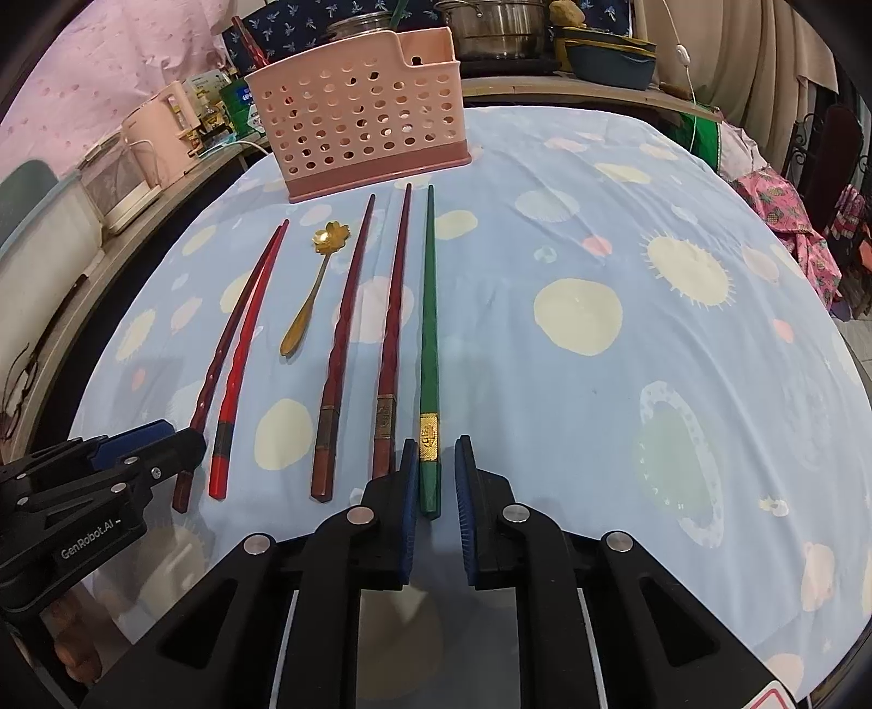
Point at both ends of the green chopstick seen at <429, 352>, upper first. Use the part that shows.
<430, 185> and <429, 520>
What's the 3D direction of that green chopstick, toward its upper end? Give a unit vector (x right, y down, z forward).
[-0.01, -0.80, 0.61]
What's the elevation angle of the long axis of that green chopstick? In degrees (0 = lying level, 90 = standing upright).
1°
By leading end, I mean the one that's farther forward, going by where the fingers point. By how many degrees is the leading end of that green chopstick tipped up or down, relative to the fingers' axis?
Up by 40°
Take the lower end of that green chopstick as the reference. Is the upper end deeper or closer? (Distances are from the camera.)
Deeper
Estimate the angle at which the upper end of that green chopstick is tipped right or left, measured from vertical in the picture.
0°
